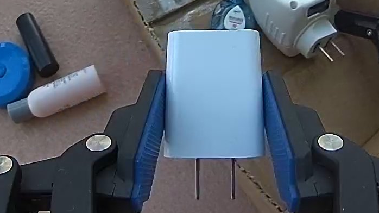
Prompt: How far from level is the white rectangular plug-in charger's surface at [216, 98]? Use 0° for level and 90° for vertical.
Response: 12 degrees.

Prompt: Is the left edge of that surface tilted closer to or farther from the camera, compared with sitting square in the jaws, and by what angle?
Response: Farther by 3 degrees.

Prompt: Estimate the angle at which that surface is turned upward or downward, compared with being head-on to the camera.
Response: Up by 9 degrees.

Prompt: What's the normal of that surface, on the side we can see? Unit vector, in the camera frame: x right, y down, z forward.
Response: [-0.11, -0.13, -0.98]

